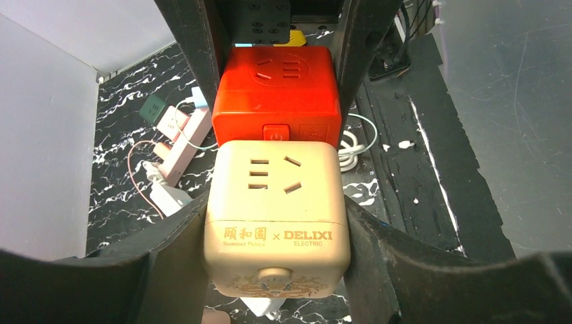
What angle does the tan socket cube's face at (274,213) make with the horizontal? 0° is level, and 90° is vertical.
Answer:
32°
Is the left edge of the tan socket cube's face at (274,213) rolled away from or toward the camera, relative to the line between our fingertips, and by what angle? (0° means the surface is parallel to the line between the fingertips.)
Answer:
0°
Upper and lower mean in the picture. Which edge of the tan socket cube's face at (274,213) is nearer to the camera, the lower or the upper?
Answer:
the lower edge
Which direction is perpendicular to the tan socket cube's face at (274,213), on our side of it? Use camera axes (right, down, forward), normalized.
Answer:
x=0.02, y=-0.62, z=-0.79
